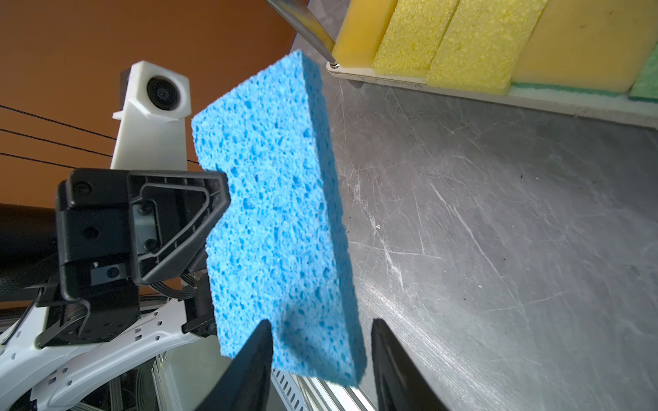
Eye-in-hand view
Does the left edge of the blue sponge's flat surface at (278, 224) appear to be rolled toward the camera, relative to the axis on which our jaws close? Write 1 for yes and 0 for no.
0
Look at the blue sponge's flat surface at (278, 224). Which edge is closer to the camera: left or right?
Right
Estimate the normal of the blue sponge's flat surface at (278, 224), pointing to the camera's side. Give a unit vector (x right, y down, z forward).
[-0.47, 0.09, -0.88]
